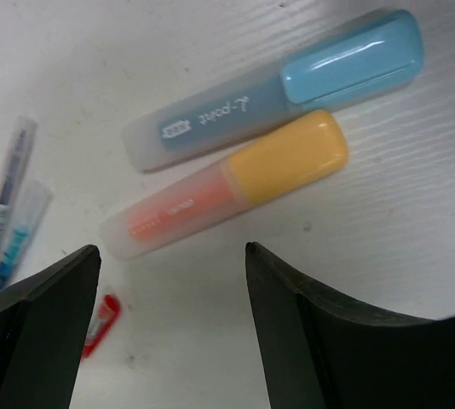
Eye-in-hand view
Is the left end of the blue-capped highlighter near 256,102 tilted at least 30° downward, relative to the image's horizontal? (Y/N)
N
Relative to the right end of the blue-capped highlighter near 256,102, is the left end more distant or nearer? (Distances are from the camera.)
More distant
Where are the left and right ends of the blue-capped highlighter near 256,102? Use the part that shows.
127,151 and 421,39
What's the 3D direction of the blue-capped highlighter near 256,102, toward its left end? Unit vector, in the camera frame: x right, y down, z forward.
x=-0.92, y=0.23, z=0.32
